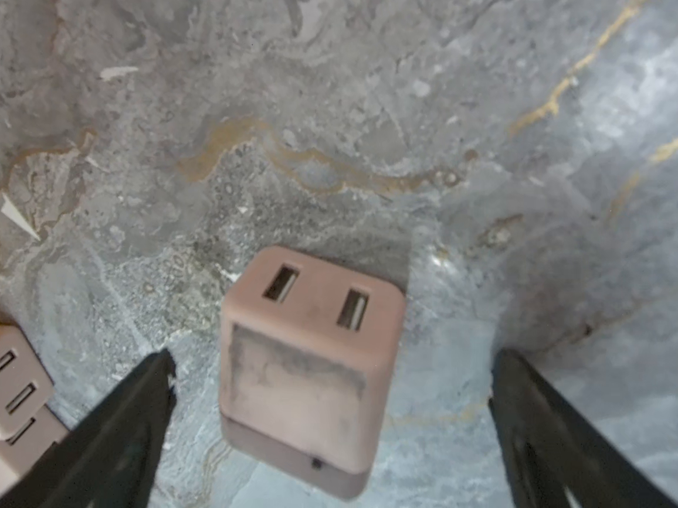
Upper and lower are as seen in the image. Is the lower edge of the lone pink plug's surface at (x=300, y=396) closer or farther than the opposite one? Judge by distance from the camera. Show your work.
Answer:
Normal (right, down, forward): (-0.32, 0.45, -0.83)
Result: farther
